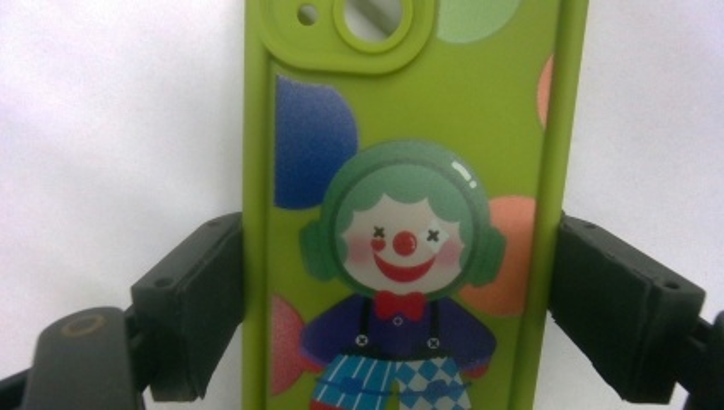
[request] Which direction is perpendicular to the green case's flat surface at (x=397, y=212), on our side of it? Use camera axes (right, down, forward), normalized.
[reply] [0.01, 0.16, -0.99]
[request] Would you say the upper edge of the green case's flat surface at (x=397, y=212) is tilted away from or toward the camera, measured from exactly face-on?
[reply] Toward the camera.
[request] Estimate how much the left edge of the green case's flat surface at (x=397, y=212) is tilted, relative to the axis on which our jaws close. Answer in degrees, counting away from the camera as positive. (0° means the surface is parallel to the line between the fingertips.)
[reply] 0
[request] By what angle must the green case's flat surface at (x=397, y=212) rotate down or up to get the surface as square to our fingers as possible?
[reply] Turn it down by 9 degrees.
